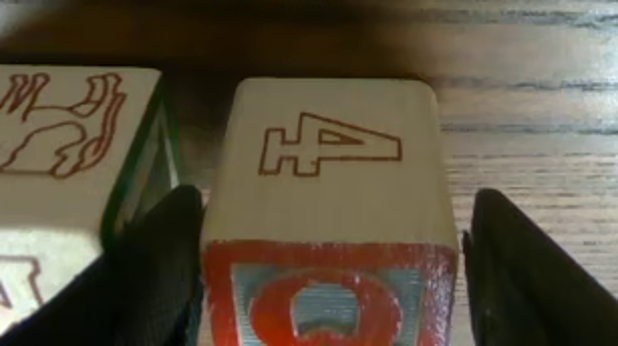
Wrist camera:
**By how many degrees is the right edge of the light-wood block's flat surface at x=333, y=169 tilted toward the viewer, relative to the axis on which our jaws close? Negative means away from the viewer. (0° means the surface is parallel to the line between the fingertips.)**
0

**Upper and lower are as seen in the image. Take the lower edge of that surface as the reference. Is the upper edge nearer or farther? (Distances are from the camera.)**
Farther.

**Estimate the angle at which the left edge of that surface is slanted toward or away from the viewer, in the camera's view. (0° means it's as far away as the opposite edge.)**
0°.

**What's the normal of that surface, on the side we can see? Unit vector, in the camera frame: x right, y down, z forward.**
x=-0.03, y=-0.70, z=-0.72

